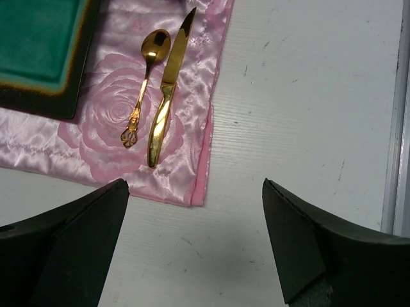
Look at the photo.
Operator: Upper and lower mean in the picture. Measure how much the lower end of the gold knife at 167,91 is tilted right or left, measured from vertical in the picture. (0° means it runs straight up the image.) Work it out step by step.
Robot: Ends: lower 148,166; upper 189,5
Result: 14 degrees left
